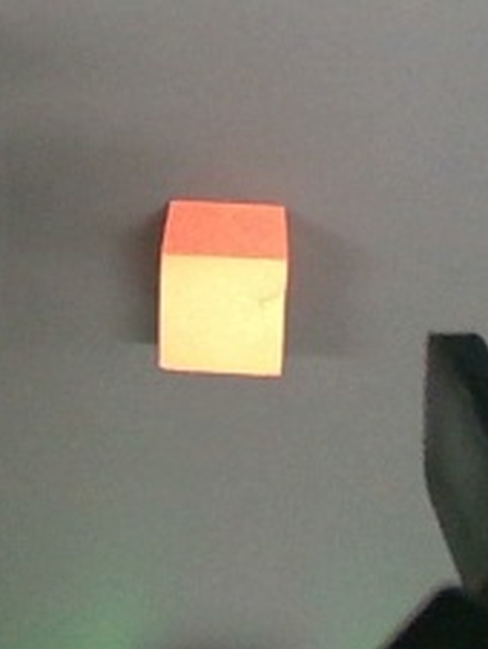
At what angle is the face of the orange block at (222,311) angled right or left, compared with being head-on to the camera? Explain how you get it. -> Normal (right, down, forward): (0.02, 0.49, -0.87)
Result: 0 deg
